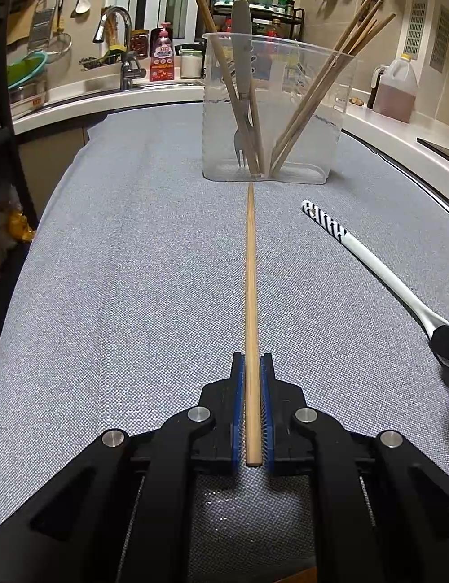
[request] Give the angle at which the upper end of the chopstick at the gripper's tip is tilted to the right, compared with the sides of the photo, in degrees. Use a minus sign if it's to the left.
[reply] -1
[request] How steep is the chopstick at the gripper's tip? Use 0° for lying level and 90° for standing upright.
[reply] 3 degrees
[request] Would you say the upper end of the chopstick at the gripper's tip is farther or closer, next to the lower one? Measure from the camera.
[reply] farther
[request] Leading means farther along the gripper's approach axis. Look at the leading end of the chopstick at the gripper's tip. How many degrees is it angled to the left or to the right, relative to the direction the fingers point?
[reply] 1 degree to the left
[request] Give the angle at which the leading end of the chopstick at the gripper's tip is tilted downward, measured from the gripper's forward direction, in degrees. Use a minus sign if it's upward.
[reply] -29
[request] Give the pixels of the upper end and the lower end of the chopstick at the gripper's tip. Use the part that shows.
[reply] [249, 182] and [253, 467]
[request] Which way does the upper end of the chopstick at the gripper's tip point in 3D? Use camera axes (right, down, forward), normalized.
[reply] x=0.06, y=-0.70, z=0.71
